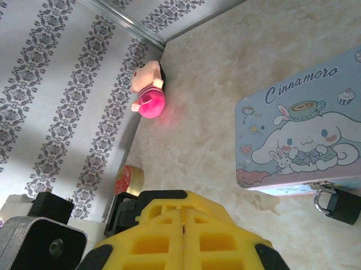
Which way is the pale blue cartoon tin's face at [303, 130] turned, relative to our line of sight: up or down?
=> Up.
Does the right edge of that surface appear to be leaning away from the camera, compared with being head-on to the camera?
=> No.
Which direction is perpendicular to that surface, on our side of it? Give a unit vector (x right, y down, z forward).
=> (-0.76, -0.31, -0.57)
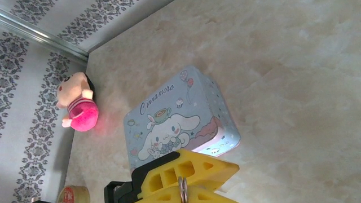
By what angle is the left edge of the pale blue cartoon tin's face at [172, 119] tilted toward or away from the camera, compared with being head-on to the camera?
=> 42° away from the camera.
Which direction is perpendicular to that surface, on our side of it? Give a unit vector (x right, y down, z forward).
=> (-0.63, -0.27, -0.73)
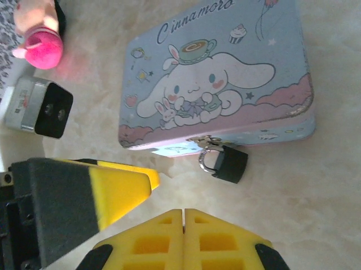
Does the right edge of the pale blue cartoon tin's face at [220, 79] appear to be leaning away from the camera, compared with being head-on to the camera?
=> No.
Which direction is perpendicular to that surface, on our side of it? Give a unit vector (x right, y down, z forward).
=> (-0.55, -0.22, -0.80)
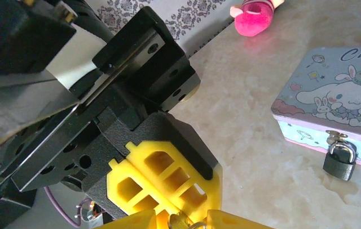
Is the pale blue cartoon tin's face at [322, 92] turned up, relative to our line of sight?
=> Yes.
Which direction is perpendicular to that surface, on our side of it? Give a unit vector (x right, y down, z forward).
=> (-0.55, -0.58, -0.61)
